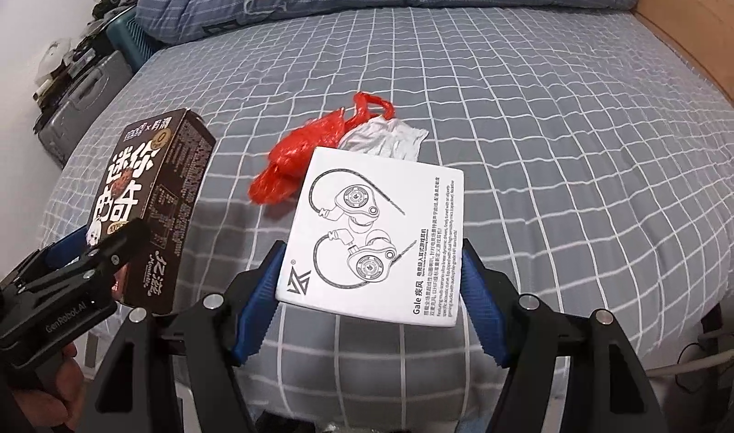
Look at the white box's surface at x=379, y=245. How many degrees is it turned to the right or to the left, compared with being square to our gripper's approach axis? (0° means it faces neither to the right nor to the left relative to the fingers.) right by 7°
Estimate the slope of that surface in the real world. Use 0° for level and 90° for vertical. 17°
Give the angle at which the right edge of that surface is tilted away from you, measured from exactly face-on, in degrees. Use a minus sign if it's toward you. 7
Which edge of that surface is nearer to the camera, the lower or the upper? lower
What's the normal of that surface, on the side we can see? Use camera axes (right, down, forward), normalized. [0.07, -0.34, -0.94]
